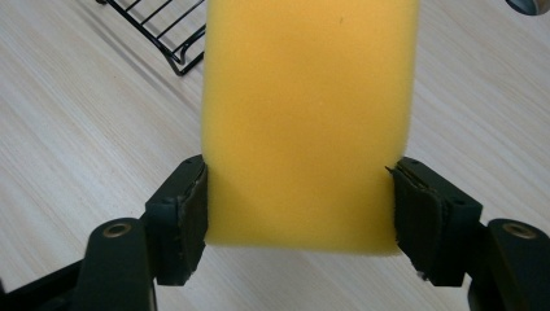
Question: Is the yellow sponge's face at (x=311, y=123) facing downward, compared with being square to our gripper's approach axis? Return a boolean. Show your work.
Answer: Normal (right, down, forward): x=-0.04, y=0.09, z=-1.00
Fingers: x=-0.01, y=-0.31, z=0.95
Result: false

